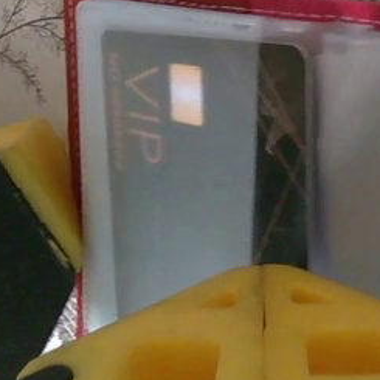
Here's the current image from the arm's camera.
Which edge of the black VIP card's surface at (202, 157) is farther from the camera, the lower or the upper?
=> lower
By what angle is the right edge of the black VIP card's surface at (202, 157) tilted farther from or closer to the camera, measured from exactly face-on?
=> 44° closer
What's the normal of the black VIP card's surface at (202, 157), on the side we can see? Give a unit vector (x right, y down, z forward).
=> (-0.69, 0.26, -0.68)
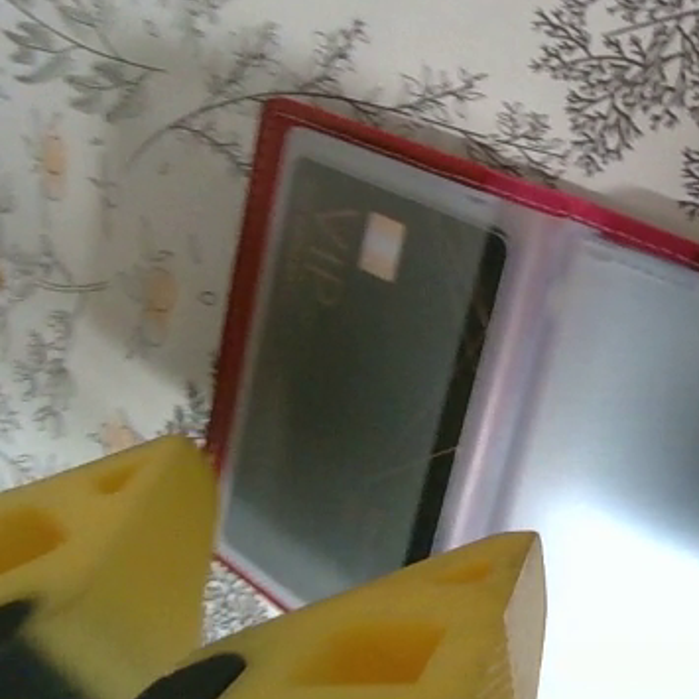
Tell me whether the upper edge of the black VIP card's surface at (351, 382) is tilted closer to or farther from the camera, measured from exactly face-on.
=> closer
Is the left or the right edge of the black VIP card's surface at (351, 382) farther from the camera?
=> left
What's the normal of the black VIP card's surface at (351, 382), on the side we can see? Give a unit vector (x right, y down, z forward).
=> (-0.75, 0.13, -0.65)
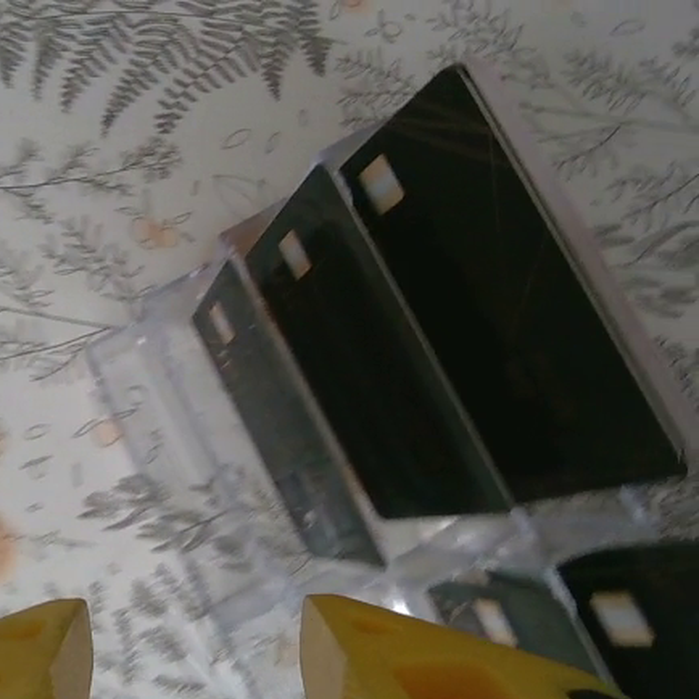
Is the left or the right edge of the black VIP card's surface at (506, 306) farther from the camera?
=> left
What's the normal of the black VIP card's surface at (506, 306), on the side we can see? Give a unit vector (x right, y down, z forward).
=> (-0.64, 0.30, -0.71)
